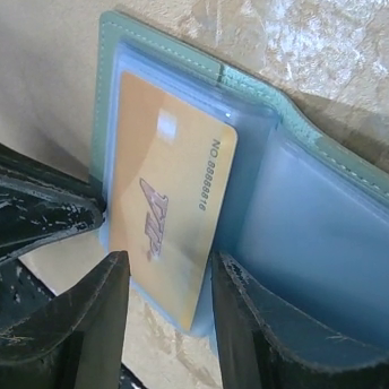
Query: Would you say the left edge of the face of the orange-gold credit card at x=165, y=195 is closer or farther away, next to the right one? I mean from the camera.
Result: Farther away.
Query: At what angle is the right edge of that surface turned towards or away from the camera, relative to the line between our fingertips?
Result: Towards by 48 degrees.
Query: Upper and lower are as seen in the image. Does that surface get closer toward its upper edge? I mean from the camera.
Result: Yes.
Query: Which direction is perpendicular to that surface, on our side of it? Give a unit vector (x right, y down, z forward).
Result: [-0.71, 0.28, -0.65]
